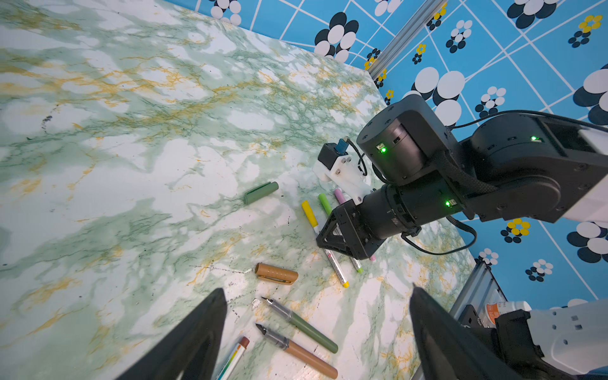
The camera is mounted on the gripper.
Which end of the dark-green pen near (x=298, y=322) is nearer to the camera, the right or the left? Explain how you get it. Ends: right (x=337, y=351); left (x=262, y=296)
Axis, left to right (right, down, forward): [0.76, 0.63, 0.16]
Result: The left end
